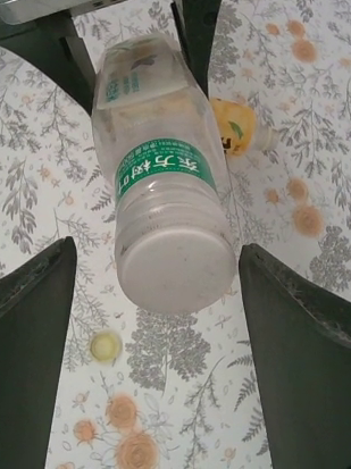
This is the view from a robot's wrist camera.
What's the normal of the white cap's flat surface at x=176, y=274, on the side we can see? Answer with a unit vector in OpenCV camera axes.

x=0.13, y=0.59, z=-0.79

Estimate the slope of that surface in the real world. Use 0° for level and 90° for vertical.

51 degrees

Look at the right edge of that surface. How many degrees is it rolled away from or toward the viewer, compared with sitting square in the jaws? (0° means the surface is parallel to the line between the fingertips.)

away by 6 degrees

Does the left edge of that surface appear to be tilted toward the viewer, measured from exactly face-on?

yes

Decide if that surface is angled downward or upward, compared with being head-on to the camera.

down

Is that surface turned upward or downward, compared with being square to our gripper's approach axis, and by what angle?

up by 18 degrees

